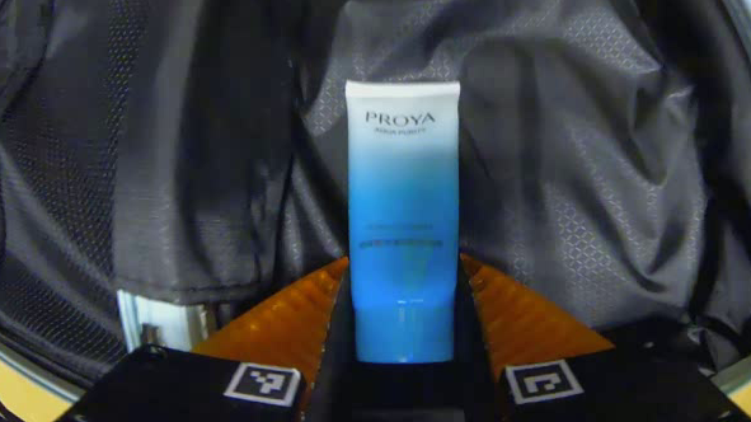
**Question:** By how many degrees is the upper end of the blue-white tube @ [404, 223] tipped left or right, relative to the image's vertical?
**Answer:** right by 2 degrees

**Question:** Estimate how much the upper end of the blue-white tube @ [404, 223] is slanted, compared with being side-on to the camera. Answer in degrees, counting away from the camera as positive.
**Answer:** 6

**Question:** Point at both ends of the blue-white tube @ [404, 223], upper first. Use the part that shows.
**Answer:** [408, 82] and [400, 363]

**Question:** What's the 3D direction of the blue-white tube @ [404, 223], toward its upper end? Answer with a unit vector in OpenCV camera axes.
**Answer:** [0.04, -0.99, 0.12]

